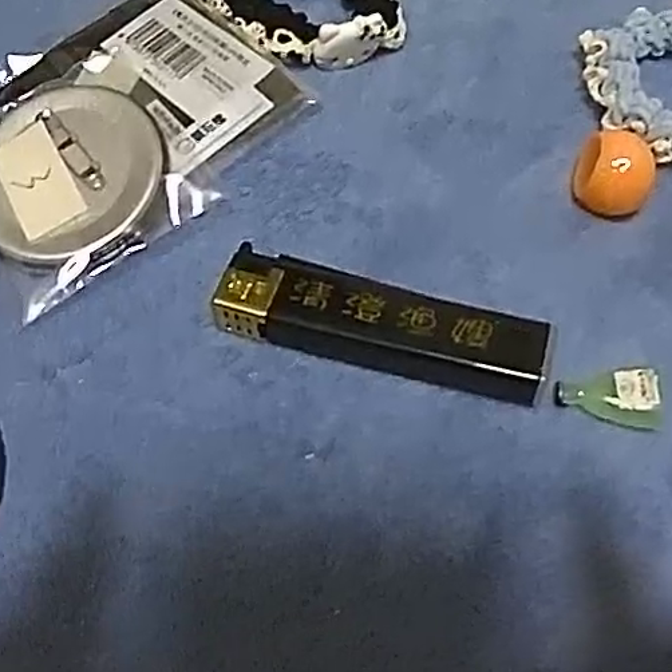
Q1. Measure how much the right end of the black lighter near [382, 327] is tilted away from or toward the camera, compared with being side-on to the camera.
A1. toward the camera by 8°

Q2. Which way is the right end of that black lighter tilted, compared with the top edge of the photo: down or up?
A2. down

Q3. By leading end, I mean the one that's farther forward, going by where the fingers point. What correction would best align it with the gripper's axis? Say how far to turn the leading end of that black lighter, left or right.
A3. turn it right by 74°

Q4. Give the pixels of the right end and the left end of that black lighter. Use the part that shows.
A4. [549, 368] and [216, 282]

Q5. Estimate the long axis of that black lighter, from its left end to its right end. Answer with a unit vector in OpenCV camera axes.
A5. x=0.95, y=0.26, z=-0.18

